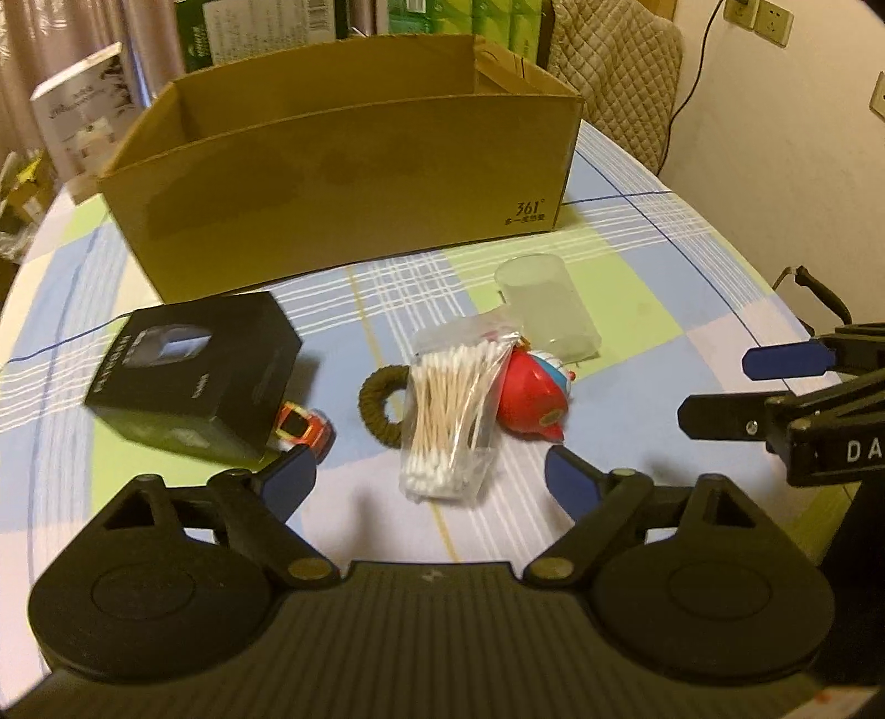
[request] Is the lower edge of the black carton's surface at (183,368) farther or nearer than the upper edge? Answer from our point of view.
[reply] nearer
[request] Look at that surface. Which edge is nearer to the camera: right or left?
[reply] right
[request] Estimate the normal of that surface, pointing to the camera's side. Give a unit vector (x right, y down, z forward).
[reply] [-0.15, -0.58, -0.80]
